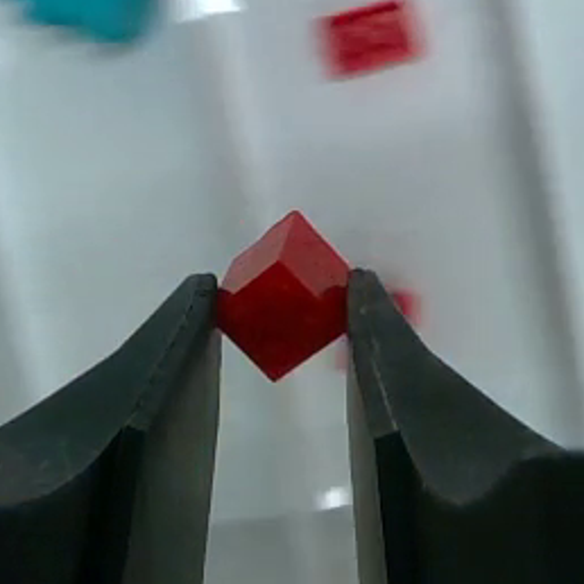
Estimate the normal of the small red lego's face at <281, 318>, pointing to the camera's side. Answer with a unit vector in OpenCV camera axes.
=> (-0.10, 0.42, -0.90)
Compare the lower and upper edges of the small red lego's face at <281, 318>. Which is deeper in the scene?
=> Lower
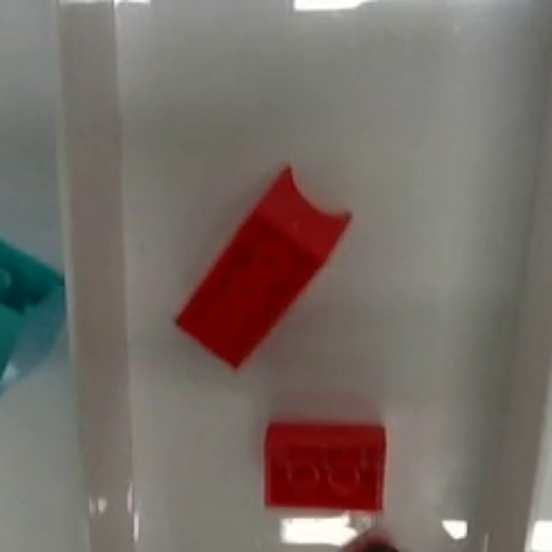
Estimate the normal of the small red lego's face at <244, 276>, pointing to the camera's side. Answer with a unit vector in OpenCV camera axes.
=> (-0.24, 0.41, -0.88)
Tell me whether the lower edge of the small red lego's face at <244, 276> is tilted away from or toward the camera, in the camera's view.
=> Away
